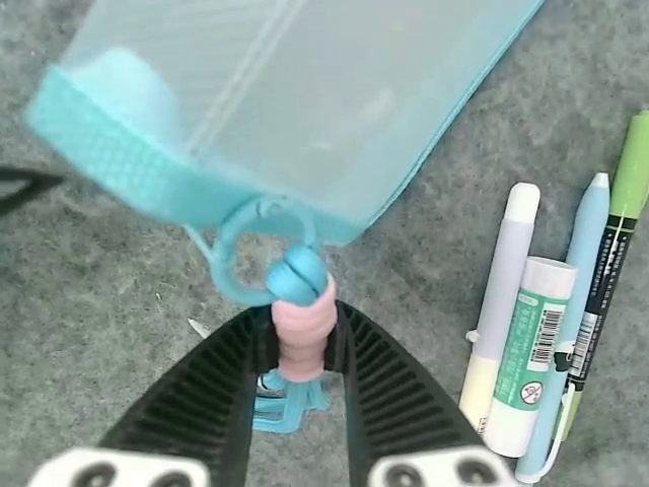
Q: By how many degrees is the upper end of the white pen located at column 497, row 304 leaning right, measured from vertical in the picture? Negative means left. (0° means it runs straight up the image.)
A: 14
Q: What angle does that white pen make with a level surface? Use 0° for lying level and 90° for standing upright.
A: 3 degrees.
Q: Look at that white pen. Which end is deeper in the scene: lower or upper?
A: The lower end.
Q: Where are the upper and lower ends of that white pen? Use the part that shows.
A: column 528, row 183 and column 467, row 428
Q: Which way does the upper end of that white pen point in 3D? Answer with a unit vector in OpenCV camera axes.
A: [0.20, -0.97, -0.11]
